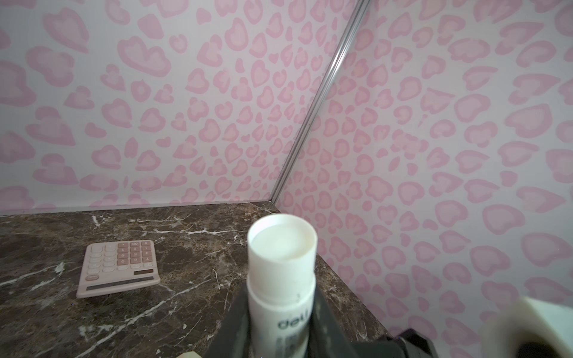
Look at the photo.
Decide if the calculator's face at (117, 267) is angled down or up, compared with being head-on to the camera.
Up
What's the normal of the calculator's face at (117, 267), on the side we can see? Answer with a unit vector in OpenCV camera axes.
x=0.35, y=-0.91, z=-0.23
